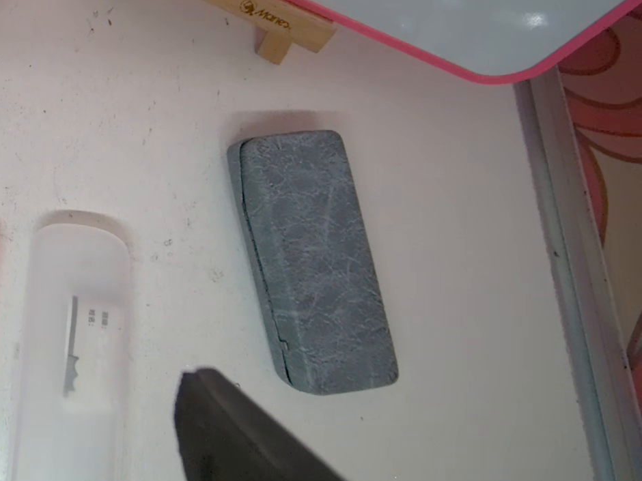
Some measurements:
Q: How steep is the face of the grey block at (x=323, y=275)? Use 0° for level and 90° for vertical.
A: 9°
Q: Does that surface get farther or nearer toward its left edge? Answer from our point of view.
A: Nearer
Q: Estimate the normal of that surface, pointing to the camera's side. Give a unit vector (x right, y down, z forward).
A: x=0.62, y=-0.06, z=-0.78
